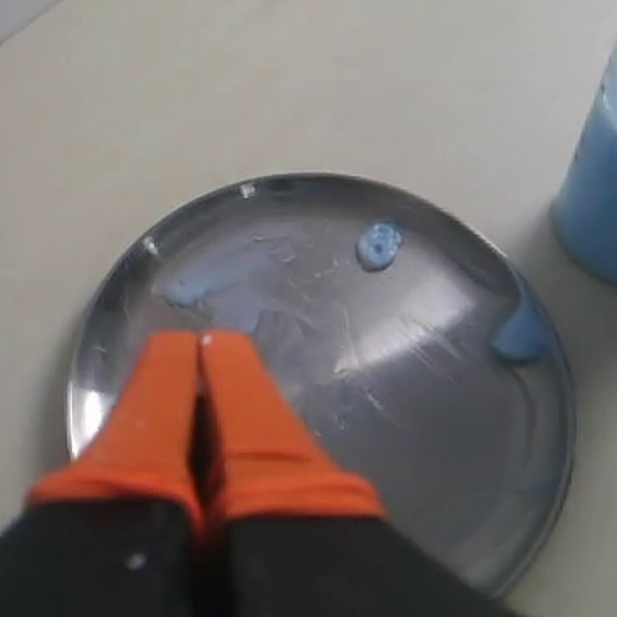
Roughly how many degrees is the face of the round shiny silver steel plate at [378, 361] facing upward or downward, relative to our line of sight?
upward by 23°
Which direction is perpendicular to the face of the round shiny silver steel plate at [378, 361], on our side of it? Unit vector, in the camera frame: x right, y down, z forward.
(-0.03, -0.45, -0.89)
